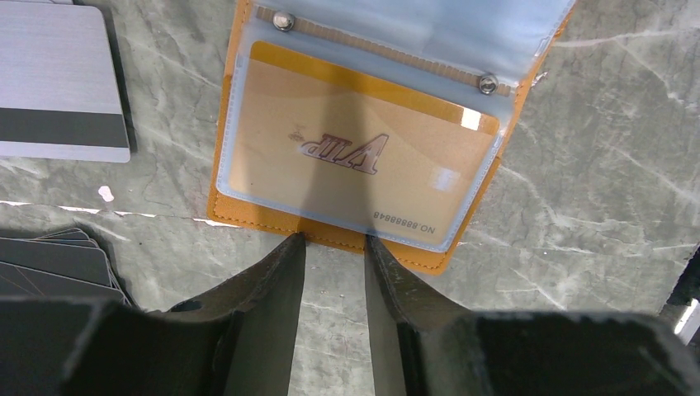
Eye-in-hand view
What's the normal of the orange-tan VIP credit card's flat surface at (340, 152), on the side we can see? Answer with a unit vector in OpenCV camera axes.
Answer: x=-0.01, y=0.46, z=-0.89
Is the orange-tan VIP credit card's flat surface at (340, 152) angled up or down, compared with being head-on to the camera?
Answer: down
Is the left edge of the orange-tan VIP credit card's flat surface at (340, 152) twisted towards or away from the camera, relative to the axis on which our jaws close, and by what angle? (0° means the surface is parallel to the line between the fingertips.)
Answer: 0 degrees
